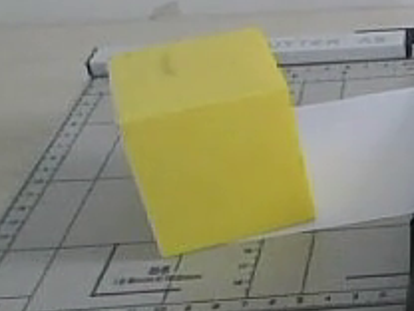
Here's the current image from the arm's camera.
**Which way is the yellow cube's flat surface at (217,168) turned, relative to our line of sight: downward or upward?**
Downward

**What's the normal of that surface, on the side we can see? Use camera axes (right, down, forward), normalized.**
(0.12, 0.47, -0.88)

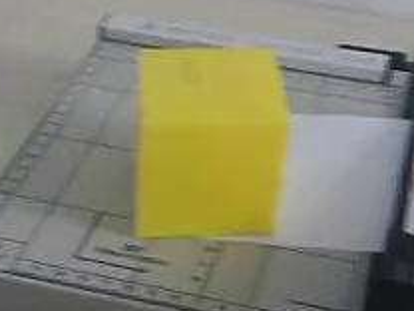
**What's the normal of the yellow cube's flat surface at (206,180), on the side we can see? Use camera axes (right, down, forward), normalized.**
(0.07, 0.58, -0.81)

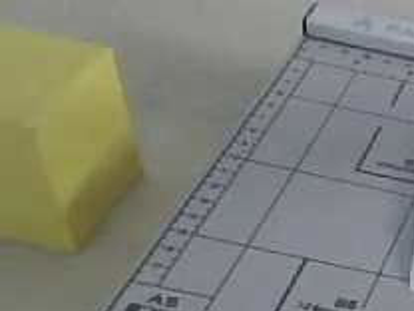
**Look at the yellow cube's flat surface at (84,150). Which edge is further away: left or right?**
The right edge

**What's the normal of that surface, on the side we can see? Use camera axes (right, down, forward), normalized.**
(0.89, 0.09, -0.45)

